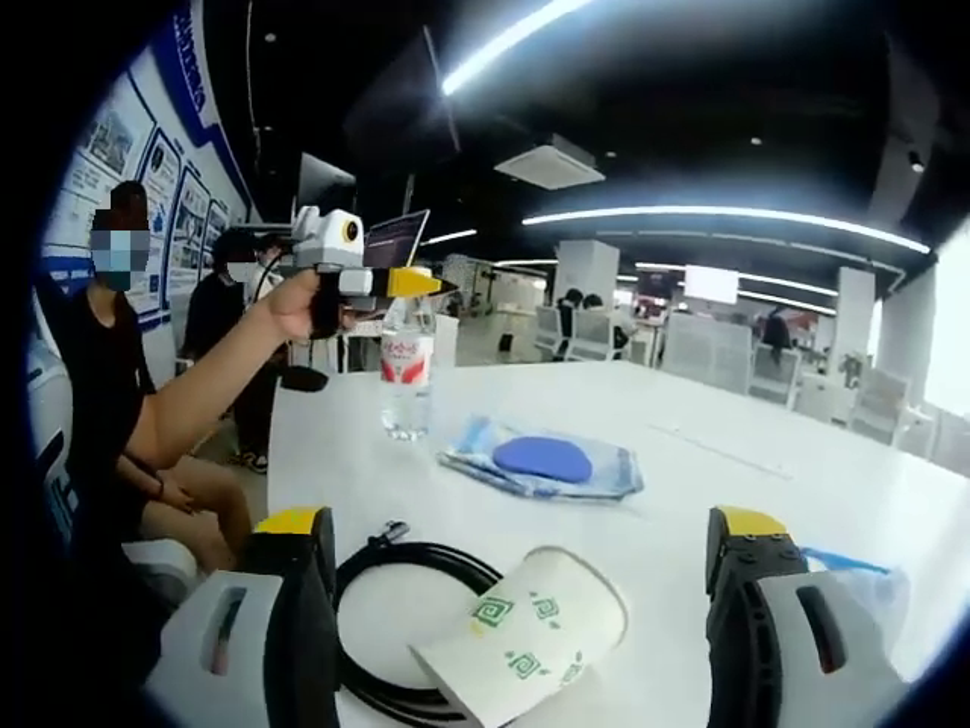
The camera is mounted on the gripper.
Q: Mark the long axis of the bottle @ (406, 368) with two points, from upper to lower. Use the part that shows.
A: (411, 296) and (405, 440)
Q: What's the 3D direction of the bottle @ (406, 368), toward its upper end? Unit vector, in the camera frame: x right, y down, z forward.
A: [0.12, -0.96, -0.26]
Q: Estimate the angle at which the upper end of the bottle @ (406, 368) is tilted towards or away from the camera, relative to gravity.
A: 4 degrees towards the camera.
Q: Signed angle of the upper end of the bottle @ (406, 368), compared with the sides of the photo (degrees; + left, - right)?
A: -3
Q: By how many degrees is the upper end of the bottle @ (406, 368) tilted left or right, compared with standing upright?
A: 1 degree left.
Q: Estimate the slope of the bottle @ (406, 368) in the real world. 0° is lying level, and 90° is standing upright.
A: 86 degrees.
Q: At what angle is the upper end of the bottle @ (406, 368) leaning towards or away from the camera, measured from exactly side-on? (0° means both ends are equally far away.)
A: 18 degrees towards the camera.
